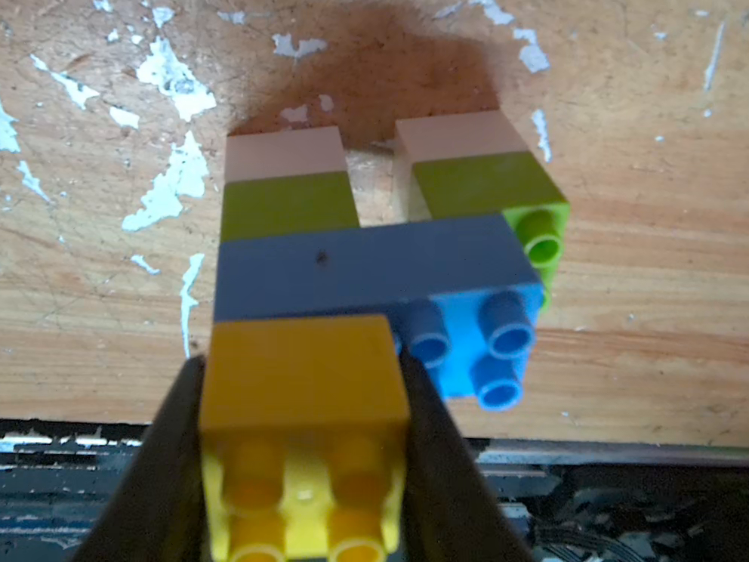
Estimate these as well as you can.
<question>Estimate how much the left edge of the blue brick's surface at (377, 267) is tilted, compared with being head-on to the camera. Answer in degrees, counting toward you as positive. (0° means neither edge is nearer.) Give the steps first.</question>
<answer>Normal (right, down, forward): (0.02, -0.64, -0.77)
Result: 2</answer>
